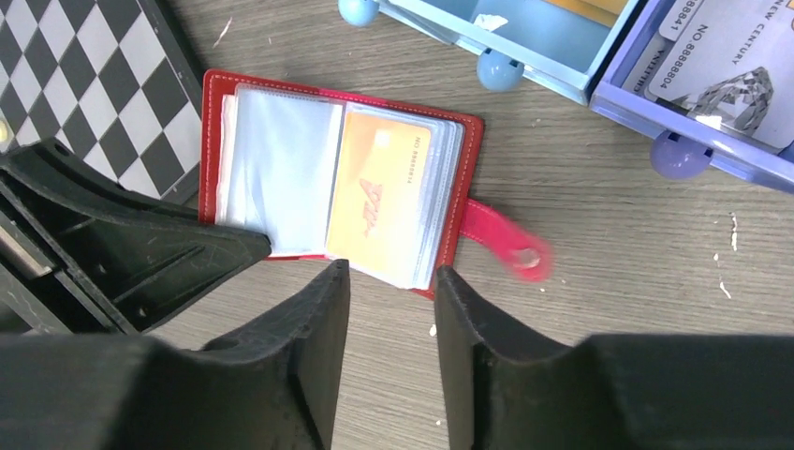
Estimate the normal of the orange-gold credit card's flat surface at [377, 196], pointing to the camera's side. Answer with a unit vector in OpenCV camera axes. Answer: [-0.43, 0.17, -0.89]
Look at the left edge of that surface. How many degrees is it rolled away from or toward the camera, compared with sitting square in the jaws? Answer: 25 deg away from the camera
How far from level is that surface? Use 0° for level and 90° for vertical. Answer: 1 deg
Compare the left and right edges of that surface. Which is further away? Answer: the left edge
